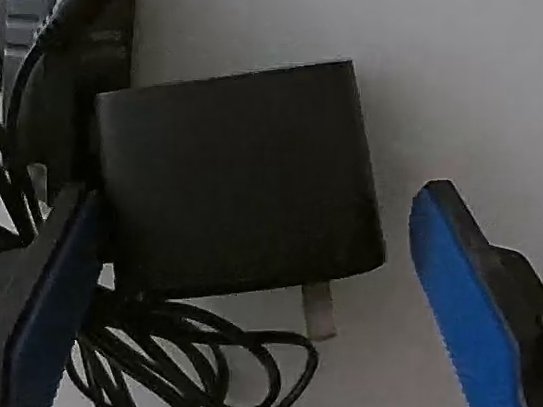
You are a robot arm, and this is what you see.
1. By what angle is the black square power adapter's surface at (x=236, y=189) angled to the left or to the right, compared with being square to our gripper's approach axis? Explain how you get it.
Normal (right, down, forward): (-0.02, 0.07, -1.00)
Fingers: (-0.02, -0.50, 0.86)
Result: 3 degrees left
